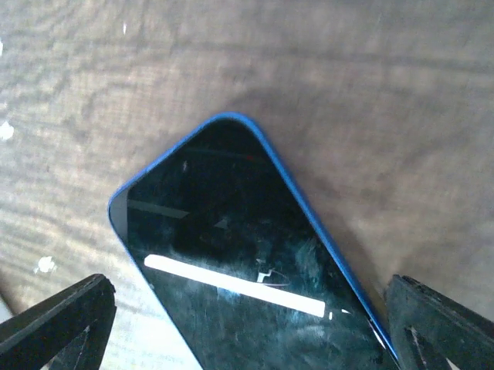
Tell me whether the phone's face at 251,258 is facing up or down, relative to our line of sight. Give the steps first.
Normal (right, down, forward): x=-0.32, y=0.18, z=-0.93
Result: down
